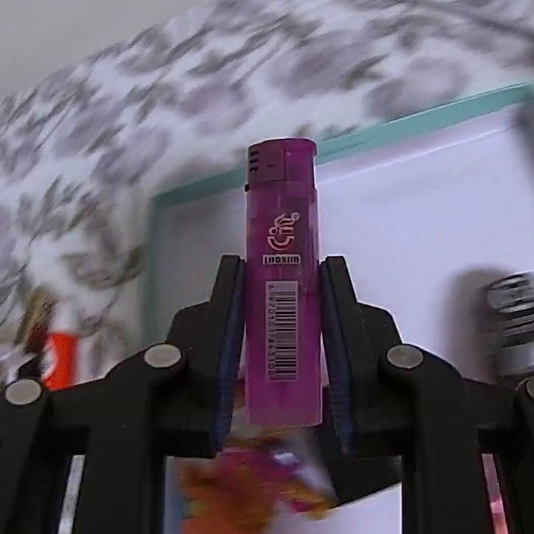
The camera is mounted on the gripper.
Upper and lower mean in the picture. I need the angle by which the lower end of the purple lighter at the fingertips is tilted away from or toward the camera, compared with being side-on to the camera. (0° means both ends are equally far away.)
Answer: Toward by 7 degrees
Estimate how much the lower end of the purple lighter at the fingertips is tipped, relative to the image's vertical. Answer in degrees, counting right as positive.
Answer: 0
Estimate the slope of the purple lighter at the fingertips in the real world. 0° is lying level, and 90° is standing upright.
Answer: 12 degrees
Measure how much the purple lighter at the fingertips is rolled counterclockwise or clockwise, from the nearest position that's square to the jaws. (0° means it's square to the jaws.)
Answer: 0 degrees
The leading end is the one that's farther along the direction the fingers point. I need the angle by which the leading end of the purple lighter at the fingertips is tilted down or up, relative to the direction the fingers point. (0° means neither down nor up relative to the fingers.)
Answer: Up by 52 degrees
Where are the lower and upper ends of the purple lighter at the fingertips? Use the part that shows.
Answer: (282, 428) and (282, 138)
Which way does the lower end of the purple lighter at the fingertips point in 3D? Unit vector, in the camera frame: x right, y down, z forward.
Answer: [-0.01, 0.99, -0.15]
